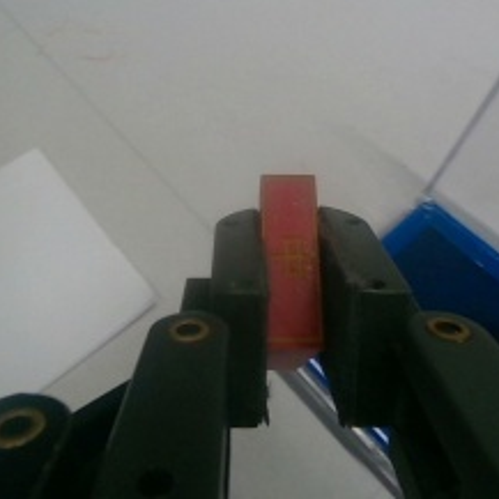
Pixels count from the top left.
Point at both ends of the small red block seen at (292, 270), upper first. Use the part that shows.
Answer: (286, 174) and (299, 369)
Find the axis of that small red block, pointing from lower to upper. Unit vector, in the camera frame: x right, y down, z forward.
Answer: [-0.02, -0.92, 0.40]
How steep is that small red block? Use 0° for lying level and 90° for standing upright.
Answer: 6 degrees.
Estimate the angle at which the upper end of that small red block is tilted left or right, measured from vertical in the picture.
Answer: 4 degrees left.
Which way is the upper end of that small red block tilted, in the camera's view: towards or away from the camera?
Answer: Away from the camera.
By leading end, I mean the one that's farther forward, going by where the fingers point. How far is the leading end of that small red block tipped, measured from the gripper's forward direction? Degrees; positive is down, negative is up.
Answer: -46
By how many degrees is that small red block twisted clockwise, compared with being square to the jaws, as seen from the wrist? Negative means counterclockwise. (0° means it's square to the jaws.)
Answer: -1
